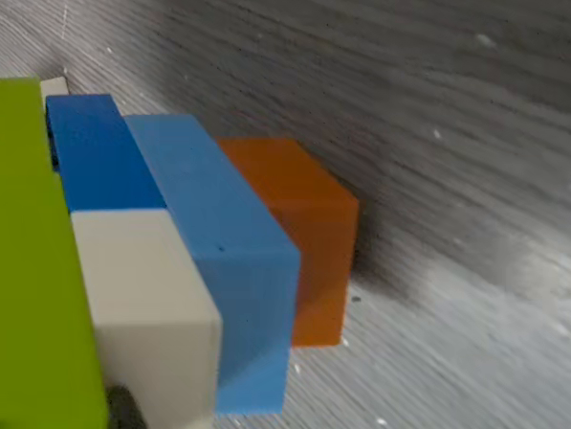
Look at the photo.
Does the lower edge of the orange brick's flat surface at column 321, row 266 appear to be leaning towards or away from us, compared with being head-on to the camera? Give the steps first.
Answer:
Normal (right, down, forward): [0.39, 0.47, -0.79]
Result: Away from us
